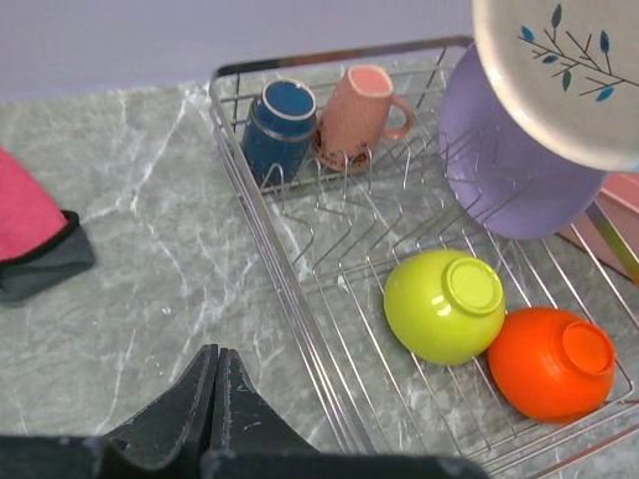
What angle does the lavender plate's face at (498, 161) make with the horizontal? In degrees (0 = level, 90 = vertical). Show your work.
Normal (right, down, forward): x=-0.81, y=0.10, z=-0.58
Up: x=0.30, y=-0.50, z=-0.81
Result: 80°

